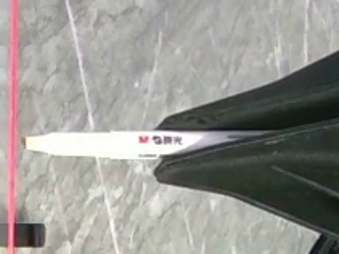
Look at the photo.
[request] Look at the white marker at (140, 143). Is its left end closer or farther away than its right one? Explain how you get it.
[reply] Ends: left (24, 147); right (262, 139)
Axis, right to left (right, down, forward): [-0.98, 0.02, -0.20]
Result: closer
